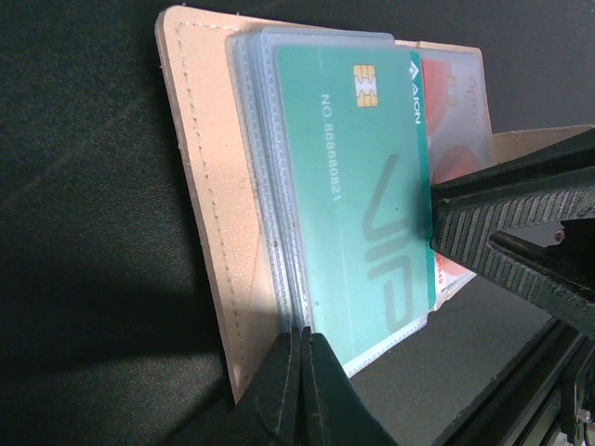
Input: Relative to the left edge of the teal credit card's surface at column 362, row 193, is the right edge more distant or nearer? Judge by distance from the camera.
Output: more distant
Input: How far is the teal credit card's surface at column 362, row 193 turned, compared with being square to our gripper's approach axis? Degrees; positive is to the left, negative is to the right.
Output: -38
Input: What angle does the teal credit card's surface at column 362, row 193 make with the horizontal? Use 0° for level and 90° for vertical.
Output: 6°
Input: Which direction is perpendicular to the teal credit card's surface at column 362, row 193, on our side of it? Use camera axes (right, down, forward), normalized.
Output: [0.59, 0.10, -0.80]
